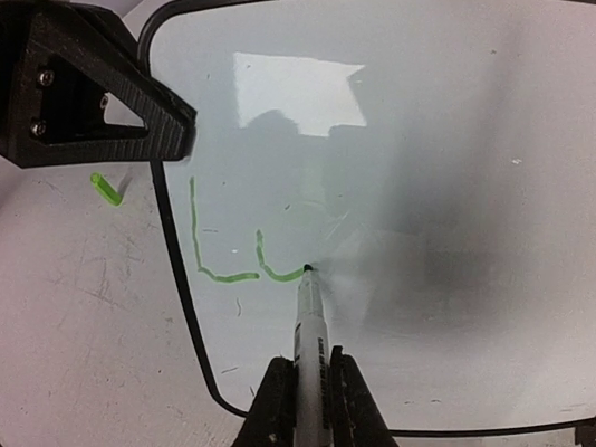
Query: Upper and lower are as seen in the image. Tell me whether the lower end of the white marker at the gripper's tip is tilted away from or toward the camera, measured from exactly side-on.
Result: toward
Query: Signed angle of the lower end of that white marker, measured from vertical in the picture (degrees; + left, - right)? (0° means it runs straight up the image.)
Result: -2
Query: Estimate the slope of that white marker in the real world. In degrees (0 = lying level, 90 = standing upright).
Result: 42 degrees
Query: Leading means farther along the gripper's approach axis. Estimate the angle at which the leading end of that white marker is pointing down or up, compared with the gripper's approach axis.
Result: down by 14 degrees
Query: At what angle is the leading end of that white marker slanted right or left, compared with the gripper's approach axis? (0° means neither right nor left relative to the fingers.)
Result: left by 1 degree
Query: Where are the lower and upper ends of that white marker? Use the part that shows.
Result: (314, 446) and (309, 265)
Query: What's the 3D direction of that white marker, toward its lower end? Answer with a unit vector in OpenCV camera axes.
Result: (-0.02, 0.31, -0.95)
